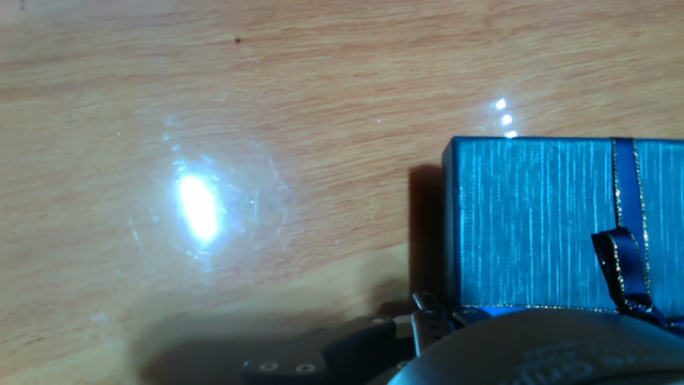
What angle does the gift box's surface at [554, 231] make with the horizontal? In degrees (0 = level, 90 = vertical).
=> 19 deg
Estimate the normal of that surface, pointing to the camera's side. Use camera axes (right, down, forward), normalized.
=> (-0.05, -0.15, -0.99)
